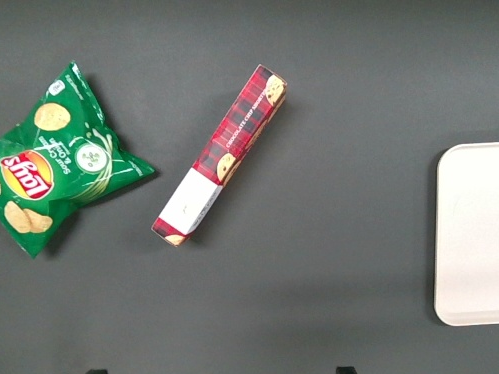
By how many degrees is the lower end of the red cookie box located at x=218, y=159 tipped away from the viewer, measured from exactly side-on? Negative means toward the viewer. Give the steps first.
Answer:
Ends: lower x=165, y=240; upper x=276, y=74
Axis, upper to lower (right, down, forward): [-0.57, 0.82, -0.02]
Result: -2
